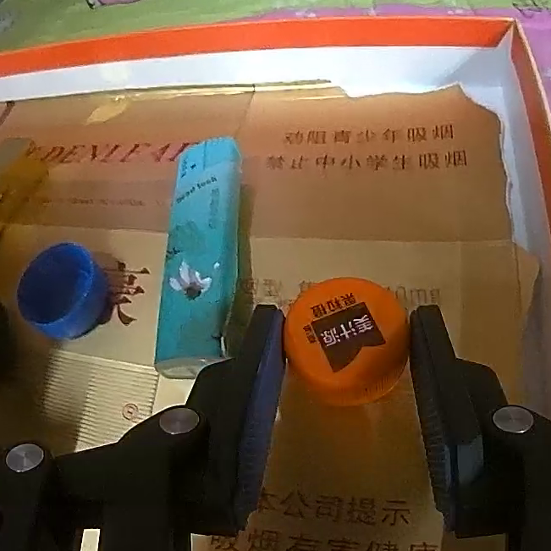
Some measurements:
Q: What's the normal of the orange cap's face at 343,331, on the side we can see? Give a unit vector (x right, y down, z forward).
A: x=-0.15, y=-0.54, z=-0.83
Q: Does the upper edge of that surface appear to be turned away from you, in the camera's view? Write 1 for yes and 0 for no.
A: 1
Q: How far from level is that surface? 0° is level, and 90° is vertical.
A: 2°
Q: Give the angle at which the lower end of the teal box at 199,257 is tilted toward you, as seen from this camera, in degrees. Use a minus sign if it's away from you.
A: 35
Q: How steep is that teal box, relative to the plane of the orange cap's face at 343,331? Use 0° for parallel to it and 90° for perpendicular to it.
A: 2°
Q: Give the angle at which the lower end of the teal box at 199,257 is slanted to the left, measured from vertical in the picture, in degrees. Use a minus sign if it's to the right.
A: 5
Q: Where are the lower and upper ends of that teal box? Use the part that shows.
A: 192,380 and 212,134
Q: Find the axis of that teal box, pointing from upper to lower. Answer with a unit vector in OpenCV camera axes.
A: x=0.01, y=0.86, z=-0.52
